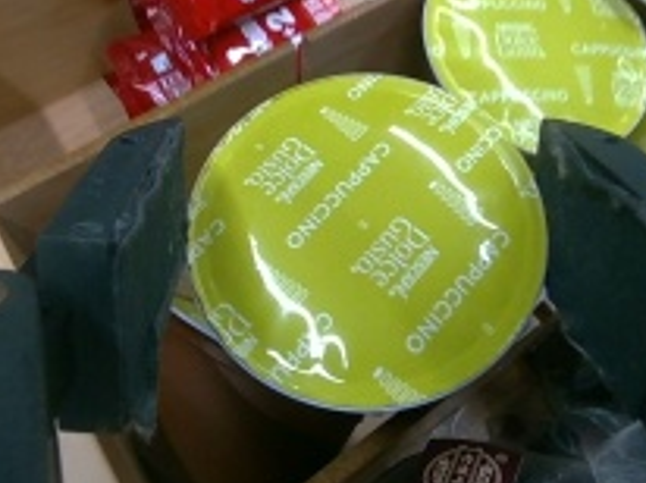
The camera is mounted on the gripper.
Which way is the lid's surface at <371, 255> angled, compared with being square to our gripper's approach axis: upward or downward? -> Up
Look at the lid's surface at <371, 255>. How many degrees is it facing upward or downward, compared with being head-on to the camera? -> 12° up
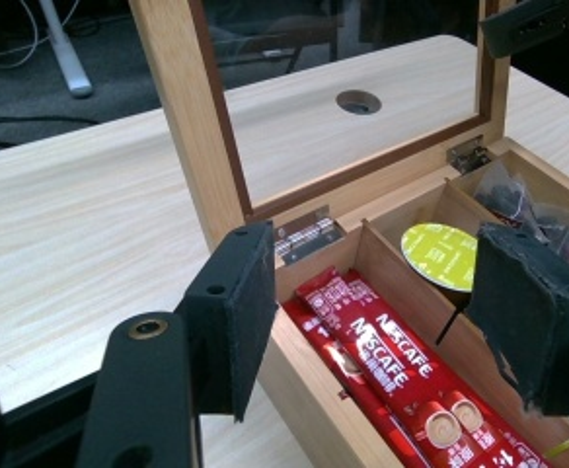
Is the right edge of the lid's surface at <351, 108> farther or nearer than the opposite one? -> Farther
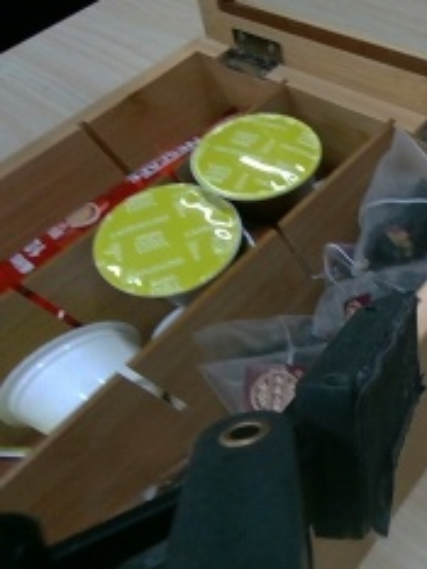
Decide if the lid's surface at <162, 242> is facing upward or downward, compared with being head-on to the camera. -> Up
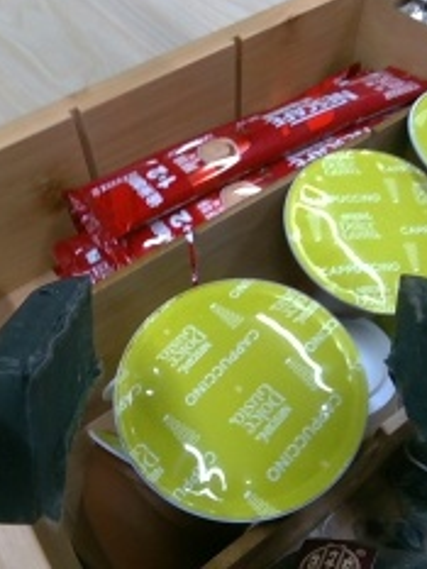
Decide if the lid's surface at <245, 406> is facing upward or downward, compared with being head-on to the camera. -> Up
